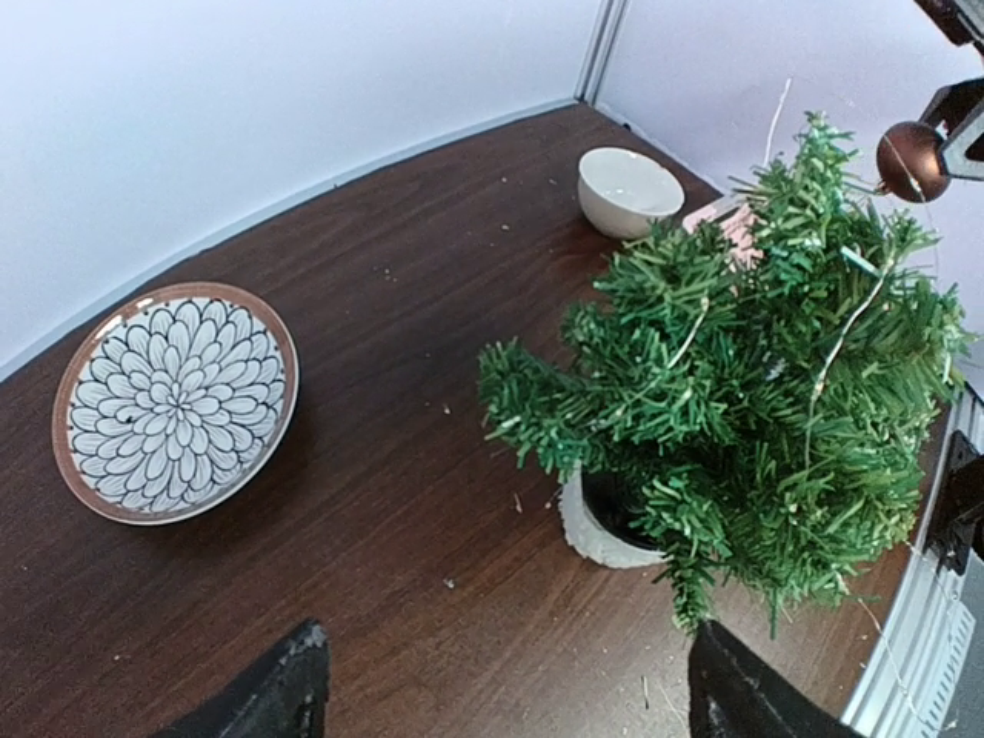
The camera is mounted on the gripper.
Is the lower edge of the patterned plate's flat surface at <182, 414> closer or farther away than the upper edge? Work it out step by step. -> Normal (right, down, forward): x=0.15, y=-0.55, z=-0.82
Result: closer
